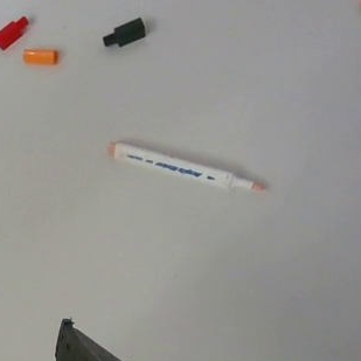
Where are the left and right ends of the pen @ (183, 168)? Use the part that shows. (108, 148) and (265, 190)
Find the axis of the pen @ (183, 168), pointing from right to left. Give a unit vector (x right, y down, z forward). [-0.93, -0.31, 0.18]
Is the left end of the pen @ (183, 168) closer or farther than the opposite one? farther
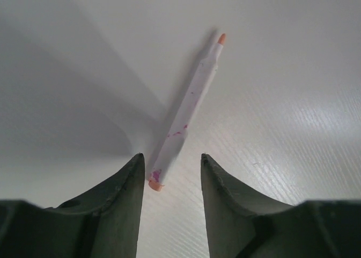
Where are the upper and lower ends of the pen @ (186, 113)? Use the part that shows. (223, 33) and (151, 188)
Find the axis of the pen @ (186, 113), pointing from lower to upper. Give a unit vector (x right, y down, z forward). [0.42, -0.90, -0.11]
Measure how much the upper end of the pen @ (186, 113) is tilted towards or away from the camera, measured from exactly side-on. 3 deg towards the camera
